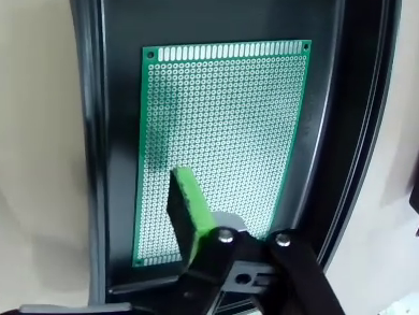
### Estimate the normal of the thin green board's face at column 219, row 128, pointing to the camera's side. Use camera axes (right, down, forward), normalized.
(0.37, 0.53, -0.76)

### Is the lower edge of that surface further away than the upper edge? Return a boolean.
True

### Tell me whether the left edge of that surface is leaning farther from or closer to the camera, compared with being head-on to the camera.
Closer.

